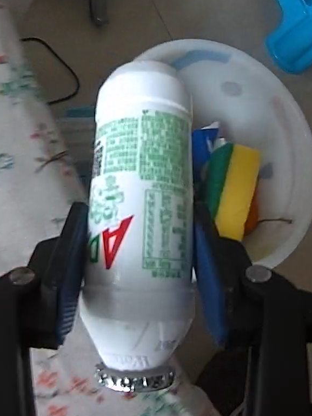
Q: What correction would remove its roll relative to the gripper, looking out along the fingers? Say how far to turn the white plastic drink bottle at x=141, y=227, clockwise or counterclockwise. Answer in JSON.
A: {"turn": "CCW", "degrees": 2}
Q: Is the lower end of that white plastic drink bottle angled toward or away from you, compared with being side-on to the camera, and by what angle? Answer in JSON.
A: {"direction": "toward", "degrees": 11}
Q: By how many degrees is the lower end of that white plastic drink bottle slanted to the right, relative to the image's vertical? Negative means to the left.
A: -1
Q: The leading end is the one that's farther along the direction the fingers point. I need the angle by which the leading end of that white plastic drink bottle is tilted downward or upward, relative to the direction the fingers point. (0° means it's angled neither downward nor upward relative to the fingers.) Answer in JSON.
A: {"direction": "up", "degrees": 49}
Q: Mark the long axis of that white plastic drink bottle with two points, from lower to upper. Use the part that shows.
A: x=136, y=390 and x=145, y=60
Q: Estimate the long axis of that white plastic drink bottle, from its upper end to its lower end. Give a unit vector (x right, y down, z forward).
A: (-0.01, 0.98, -0.21)
